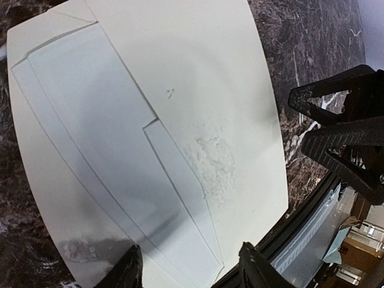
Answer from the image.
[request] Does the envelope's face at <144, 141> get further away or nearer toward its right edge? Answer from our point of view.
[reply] further away
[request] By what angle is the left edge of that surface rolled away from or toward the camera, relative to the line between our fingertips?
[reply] 34° toward the camera
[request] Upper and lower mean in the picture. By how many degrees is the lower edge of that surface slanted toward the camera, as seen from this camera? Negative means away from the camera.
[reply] -12
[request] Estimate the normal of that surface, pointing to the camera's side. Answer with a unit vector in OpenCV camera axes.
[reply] x=0.57, y=0.20, z=-0.80
